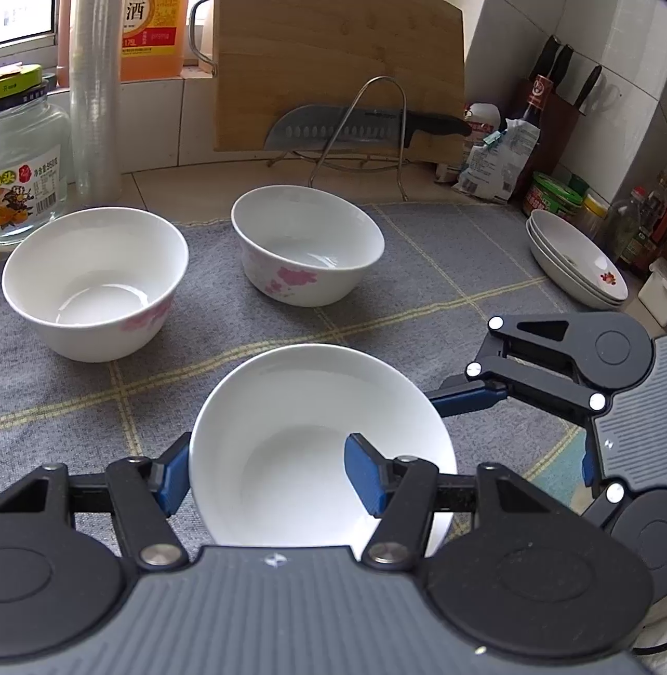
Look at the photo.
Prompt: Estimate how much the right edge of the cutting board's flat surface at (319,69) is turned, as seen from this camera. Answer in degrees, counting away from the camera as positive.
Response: 35

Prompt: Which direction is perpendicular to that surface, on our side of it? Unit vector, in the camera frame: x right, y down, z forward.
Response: x=0.58, y=0.41, z=-0.71

